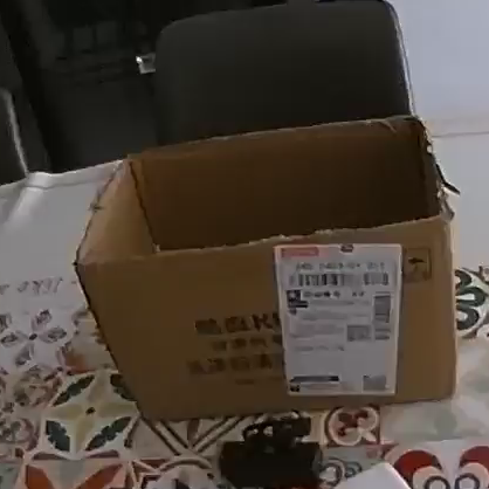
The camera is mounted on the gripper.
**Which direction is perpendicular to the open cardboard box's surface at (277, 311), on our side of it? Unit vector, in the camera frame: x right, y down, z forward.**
[-0.13, 0.57, -0.81]

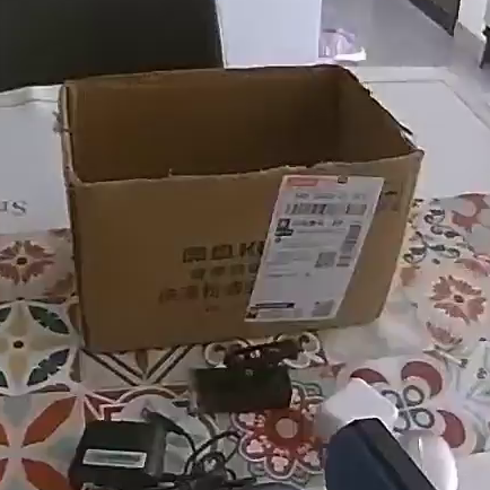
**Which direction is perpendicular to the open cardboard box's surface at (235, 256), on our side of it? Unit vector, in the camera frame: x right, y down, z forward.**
[0.22, 0.63, -0.75]

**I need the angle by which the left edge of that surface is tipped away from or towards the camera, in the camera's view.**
16° towards

